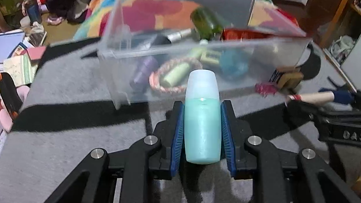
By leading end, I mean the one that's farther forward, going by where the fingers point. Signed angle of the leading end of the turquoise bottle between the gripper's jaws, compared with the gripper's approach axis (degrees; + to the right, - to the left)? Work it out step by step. Ends: upper (201, 69); lower (204, 164)
Axis, lower to upper (right, down, forward): (0.04, -0.88, 0.46)
Fingers: (0.11, -0.47, 0.88)
Result: -2
